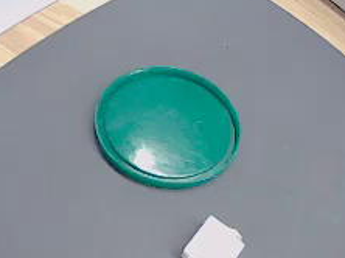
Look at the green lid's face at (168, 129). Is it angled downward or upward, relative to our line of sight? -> Up
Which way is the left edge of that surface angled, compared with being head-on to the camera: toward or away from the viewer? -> Toward
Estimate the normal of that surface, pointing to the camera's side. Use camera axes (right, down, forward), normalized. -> [0.14, -0.57, -0.81]
